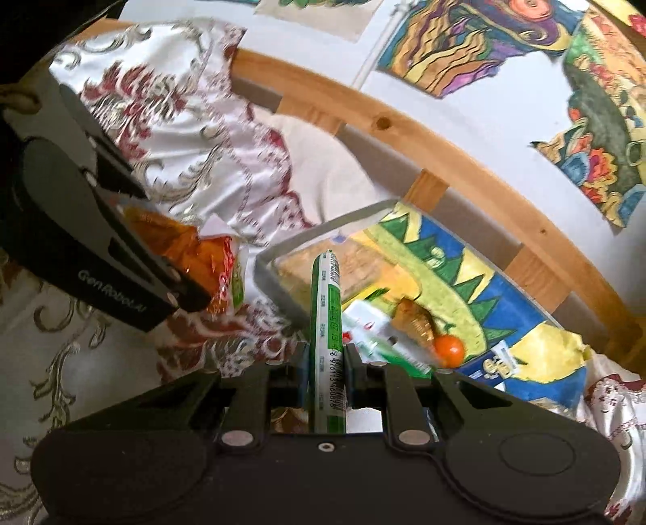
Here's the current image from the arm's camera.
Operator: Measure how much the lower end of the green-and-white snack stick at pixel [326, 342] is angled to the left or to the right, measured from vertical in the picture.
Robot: Right by 1 degree.
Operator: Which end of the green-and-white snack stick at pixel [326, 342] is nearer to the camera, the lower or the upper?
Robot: Lower.
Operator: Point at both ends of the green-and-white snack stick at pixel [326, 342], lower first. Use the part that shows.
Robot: [328, 433] and [324, 251]
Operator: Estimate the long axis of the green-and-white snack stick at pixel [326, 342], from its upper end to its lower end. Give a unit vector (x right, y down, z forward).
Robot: x=0.01, y=0.63, z=-0.77
